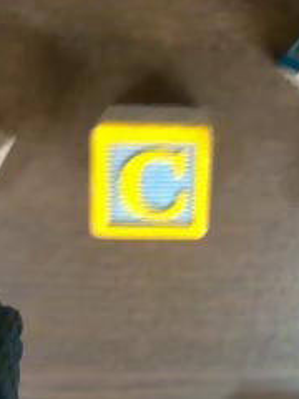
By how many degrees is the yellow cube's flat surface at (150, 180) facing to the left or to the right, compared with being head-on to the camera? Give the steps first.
Normal (right, down, forward): x=-0.06, y=0.31, z=-0.95
Result: To the left by 4°.
